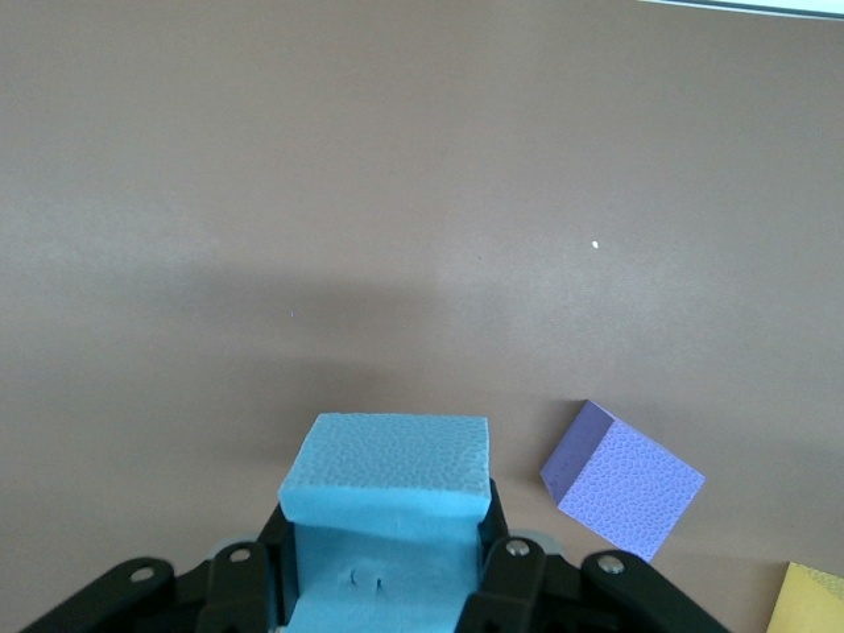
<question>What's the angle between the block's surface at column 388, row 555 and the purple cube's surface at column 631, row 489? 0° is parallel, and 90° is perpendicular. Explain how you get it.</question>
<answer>Normal (right, down, forward): (-0.02, 0.05, -1.00)
Other normal: (-0.08, 0.01, -1.00)
Result: 4°.</answer>
